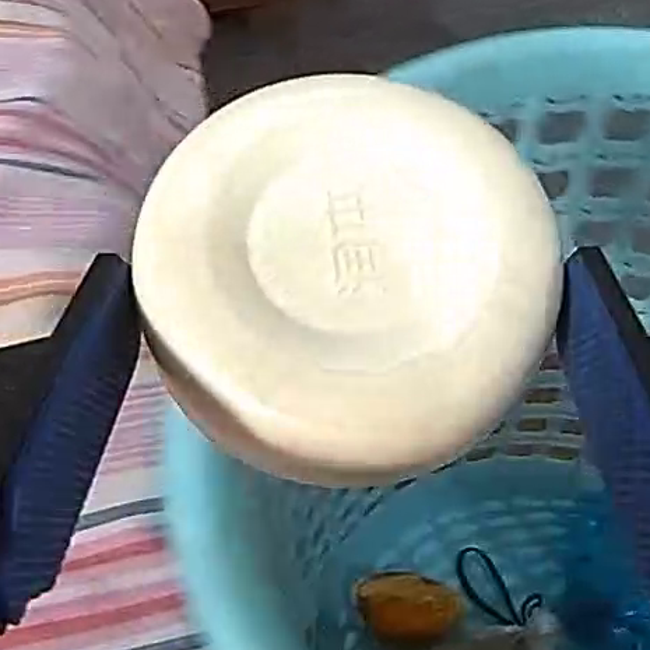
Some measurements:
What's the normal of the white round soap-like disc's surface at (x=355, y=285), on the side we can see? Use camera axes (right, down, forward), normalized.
[0.01, -0.30, -0.95]

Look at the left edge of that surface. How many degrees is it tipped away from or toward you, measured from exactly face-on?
2 degrees toward me

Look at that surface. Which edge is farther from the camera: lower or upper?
the upper edge

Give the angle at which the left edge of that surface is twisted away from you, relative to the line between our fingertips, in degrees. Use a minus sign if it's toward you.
-1

